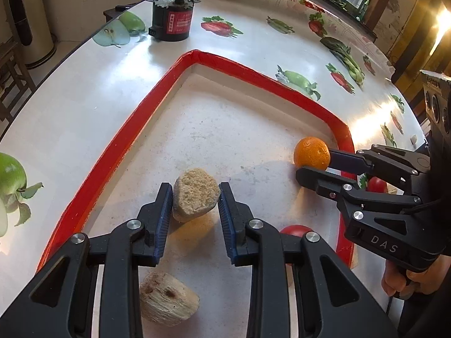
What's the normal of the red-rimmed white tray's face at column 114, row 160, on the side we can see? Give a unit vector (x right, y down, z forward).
(0.95, 0.29, -0.12)
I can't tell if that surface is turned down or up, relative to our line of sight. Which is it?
down
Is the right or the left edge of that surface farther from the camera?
the right edge
